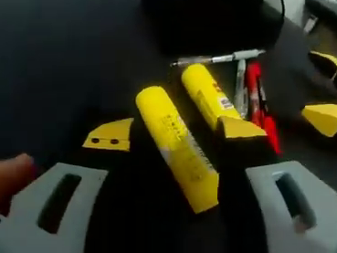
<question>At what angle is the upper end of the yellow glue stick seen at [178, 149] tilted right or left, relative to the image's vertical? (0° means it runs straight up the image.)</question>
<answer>30 deg left</answer>
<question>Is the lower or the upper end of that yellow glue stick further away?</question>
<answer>the upper end</answer>
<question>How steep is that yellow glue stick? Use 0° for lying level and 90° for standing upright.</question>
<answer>0 deg</answer>
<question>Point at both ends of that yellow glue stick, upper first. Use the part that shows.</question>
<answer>[146, 88] and [215, 205]</answer>
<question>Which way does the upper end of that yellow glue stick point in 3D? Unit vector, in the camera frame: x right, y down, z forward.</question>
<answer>x=-0.43, y=-0.82, z=0.38</answer>
